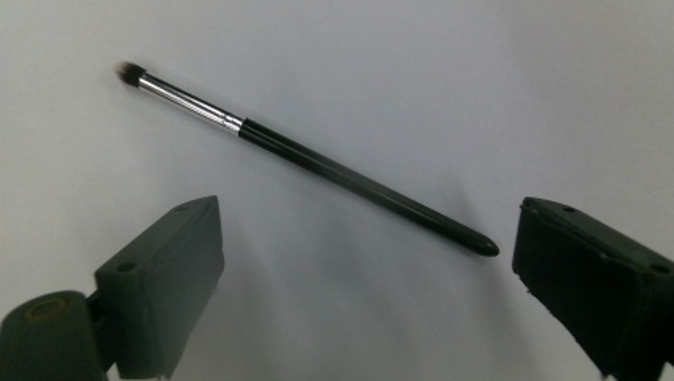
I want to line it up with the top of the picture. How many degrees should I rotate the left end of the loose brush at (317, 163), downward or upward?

Turn it 26 degrees downward.

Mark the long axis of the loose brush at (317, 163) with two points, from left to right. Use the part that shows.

(117, 66) and (499, 251)

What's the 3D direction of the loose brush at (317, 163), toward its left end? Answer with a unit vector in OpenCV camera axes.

(-0.90, -0.44, 0.02)

